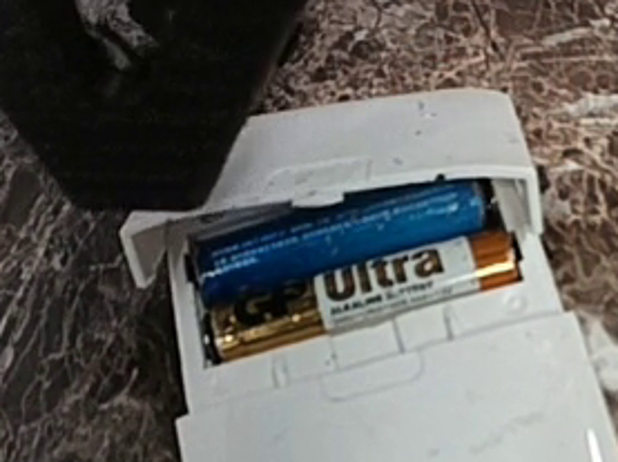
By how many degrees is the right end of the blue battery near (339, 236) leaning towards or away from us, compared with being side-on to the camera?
Towards by 8 degrees

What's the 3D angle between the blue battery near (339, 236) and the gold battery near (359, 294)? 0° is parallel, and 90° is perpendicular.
4 degrees

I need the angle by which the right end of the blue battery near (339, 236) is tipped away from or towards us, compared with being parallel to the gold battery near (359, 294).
Towards by 3 degrees

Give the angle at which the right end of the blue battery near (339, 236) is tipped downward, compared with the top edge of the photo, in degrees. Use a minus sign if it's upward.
-15

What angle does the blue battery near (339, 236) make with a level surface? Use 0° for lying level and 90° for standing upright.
2 degrees

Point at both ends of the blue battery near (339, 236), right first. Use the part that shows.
(485, 199) and (193, 277)

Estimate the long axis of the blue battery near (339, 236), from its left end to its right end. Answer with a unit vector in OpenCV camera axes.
[0.95, -0.25, -0.16]

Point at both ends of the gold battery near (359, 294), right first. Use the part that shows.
(516, 251) and (204, 342)

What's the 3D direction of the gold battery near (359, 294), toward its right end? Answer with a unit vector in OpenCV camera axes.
[0.95, -0.28, -0.11]

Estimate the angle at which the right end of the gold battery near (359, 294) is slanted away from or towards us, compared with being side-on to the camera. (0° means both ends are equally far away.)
Towards by 4 degrees

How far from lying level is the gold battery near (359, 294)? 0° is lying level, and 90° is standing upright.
0 degrees

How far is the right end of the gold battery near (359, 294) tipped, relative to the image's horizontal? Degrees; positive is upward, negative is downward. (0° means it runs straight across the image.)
16

